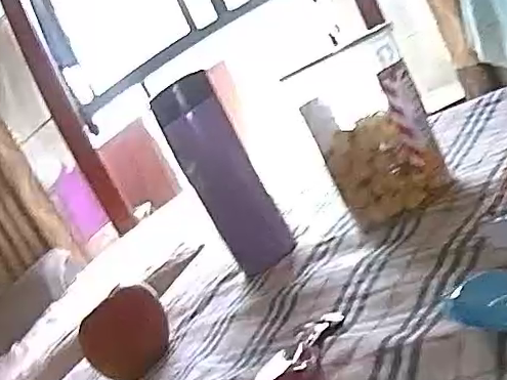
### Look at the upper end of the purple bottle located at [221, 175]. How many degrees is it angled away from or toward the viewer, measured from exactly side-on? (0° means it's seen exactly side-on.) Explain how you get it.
Ends: upper [177, 80]; lower [271, 267]
Axis, lower to upper (right, down, forward): [-0.48, -0.87, -0.09]
Result: 3° toward

